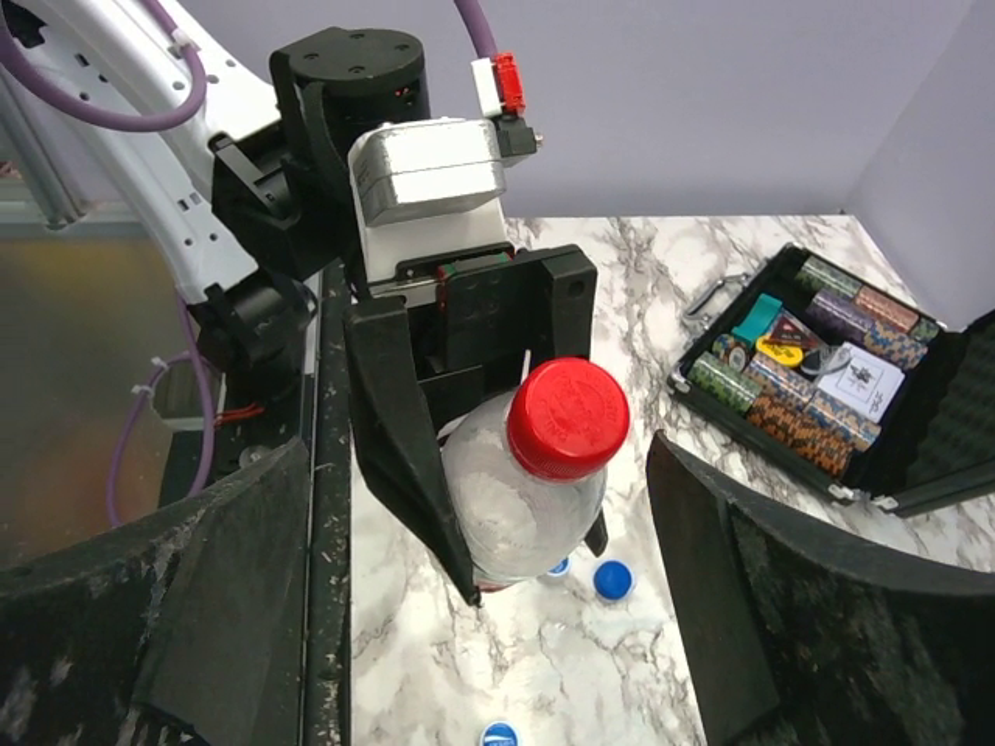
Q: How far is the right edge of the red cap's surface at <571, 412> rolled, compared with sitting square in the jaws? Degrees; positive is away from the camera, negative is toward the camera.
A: 9
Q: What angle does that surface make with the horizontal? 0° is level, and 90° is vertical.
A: 17°
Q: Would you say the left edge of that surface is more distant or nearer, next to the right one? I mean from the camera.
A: Nearer
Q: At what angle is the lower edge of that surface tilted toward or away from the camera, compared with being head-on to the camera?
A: 17° toward the camera
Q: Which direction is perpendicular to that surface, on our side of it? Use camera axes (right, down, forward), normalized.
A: (0.15, -0.35, -0.93)
